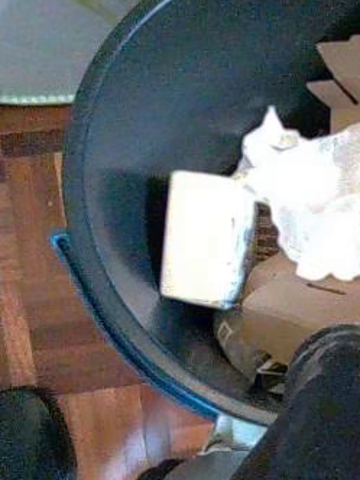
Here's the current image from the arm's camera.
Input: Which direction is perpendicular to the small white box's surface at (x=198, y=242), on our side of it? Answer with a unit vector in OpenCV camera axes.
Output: (-0.13, -0.02, -0.99)
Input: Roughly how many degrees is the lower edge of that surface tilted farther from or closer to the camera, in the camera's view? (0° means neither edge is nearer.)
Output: Closer by 1°
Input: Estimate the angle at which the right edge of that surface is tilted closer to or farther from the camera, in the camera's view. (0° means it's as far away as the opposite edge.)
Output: Closer by 6°
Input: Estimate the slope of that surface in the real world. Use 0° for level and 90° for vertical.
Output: 11°
